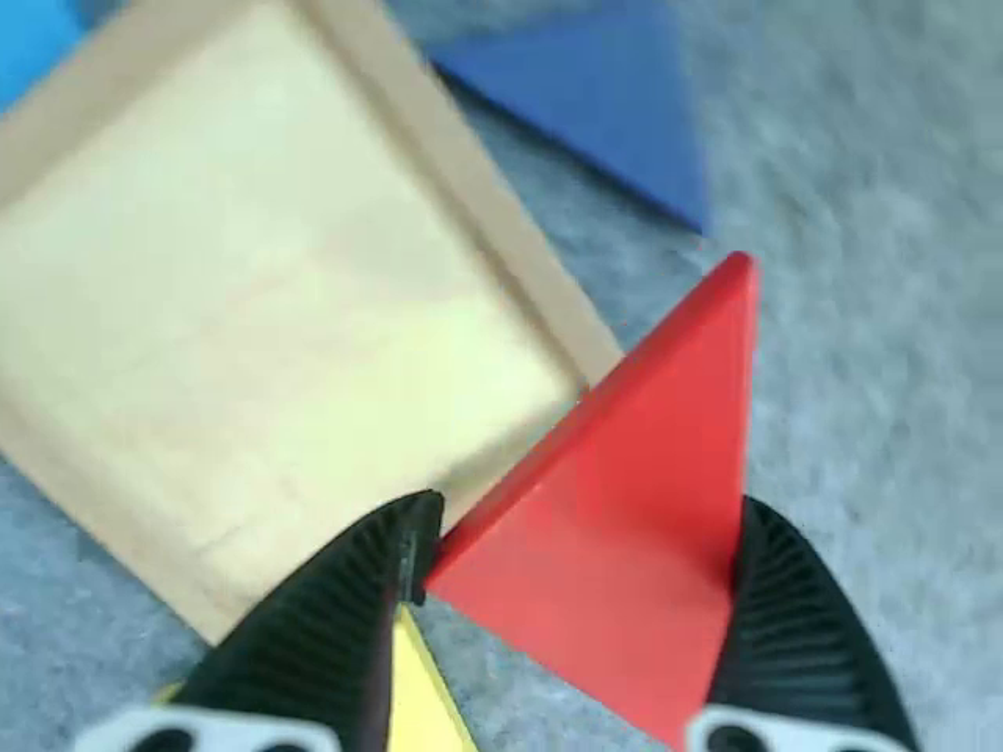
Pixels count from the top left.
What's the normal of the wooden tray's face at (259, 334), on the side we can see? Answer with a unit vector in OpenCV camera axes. [0.04, 0.29, -0.95]
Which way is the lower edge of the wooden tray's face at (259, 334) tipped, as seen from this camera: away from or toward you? away
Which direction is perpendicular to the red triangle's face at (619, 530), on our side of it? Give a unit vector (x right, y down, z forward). [-0.05, 0.44, -0.90]
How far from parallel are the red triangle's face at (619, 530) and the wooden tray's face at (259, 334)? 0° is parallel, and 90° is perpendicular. 10°
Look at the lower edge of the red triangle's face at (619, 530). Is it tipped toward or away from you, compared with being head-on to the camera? away
